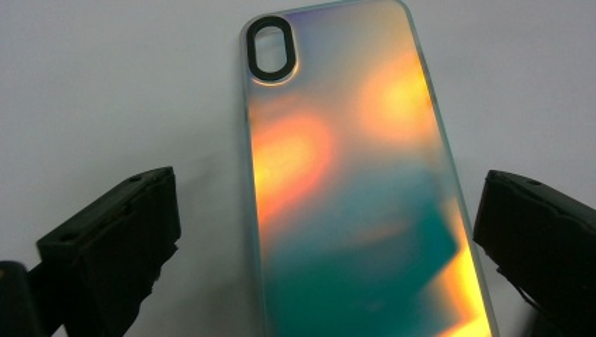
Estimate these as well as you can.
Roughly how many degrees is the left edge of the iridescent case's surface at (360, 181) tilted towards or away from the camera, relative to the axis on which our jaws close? 2 degrees away.
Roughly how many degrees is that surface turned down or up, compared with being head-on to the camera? 13 degrees up.
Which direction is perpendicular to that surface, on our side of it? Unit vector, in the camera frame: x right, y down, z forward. [-0.04, -0.27, -0.96]
